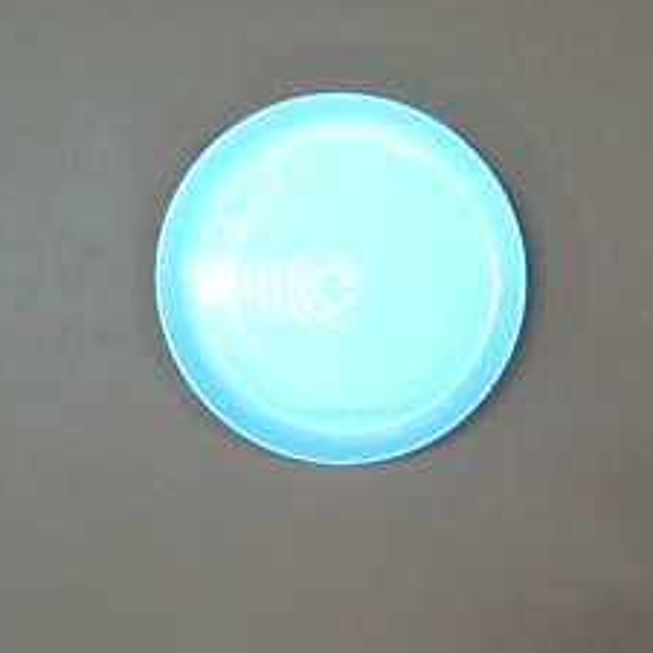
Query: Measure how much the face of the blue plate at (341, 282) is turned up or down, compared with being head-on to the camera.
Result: 4° up
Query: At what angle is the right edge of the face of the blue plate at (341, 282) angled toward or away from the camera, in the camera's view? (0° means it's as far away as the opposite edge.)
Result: 7° toward
